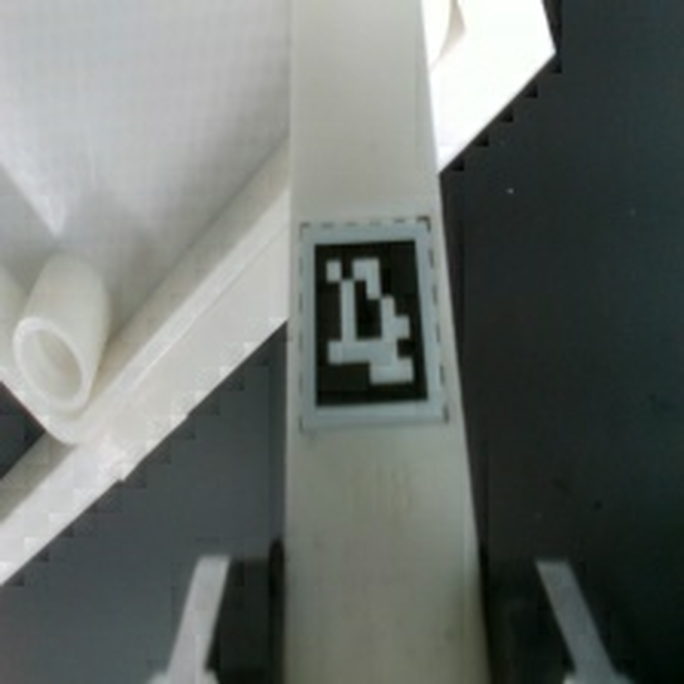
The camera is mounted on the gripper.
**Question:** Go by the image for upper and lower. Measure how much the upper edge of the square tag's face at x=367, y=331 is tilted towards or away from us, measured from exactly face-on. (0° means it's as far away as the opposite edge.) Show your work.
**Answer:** Normal (right, down, forward): x=-0.03, y=-0.42, z=-0.91
Result: Away from us by 26 degrees.

